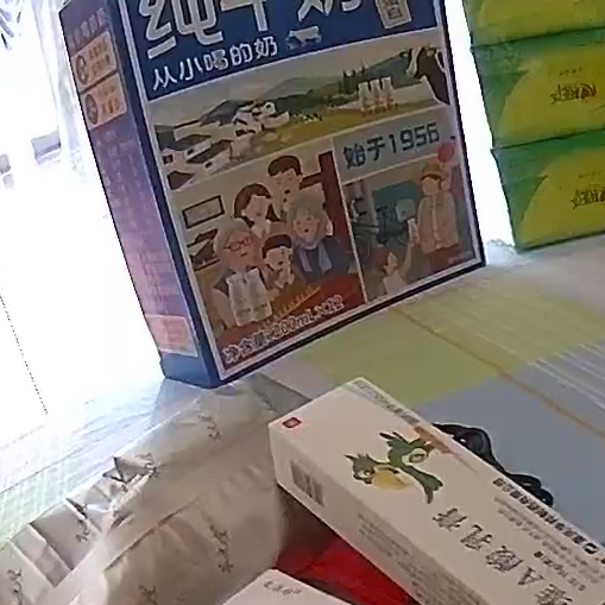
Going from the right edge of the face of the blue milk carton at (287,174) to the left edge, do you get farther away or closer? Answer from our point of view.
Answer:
Closer
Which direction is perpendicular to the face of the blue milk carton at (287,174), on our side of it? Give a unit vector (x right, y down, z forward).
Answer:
x=0.49, y=0.07, z=-0.87
